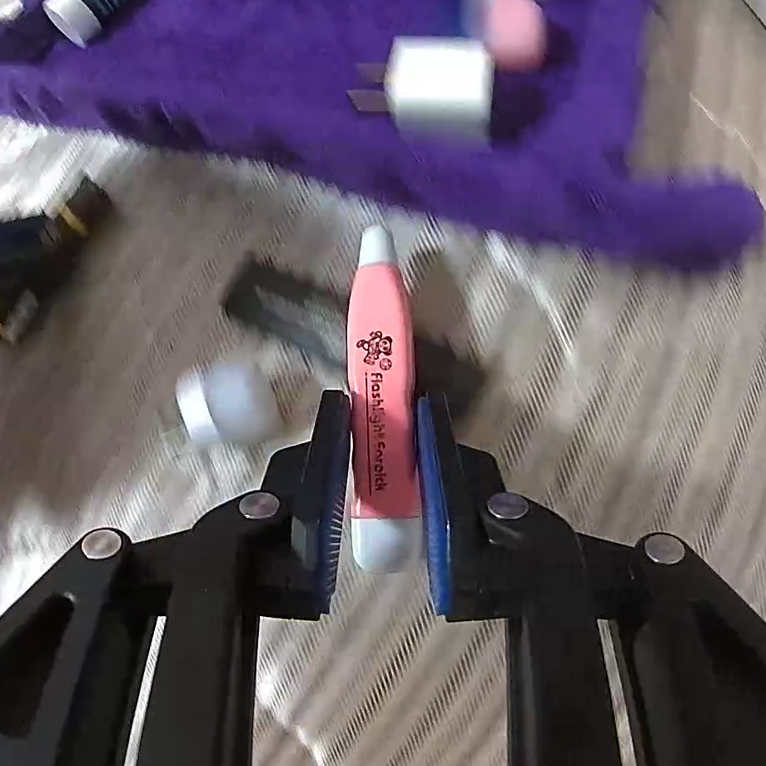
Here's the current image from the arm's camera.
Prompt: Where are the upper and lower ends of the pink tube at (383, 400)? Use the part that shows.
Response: (380, 226) and (385, 572)

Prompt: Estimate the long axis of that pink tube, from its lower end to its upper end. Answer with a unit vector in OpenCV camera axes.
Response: [-0.01, -1.00, 0.04]

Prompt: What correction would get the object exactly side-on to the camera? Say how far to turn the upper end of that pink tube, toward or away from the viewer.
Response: 0 degrees.

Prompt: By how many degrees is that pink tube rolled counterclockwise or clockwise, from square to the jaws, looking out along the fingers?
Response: CCW by 1 degree.

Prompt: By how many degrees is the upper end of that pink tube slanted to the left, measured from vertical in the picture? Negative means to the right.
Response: 1

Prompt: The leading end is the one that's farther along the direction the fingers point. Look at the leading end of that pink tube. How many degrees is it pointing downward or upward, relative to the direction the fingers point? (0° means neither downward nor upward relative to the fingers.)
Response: Up by 61 degrees.

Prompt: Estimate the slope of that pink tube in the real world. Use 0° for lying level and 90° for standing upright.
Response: 8 degrees.

